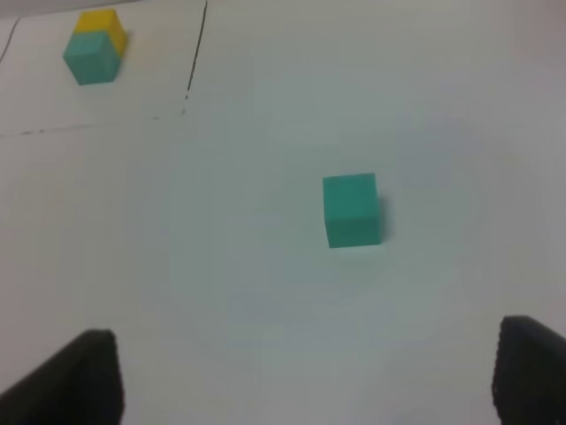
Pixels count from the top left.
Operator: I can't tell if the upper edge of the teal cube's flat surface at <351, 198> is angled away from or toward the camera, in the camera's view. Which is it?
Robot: away
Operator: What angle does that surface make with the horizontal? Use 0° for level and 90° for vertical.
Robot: 5°
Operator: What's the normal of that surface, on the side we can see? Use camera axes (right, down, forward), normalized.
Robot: x=-0.18, y=-0.55, z=-0.82
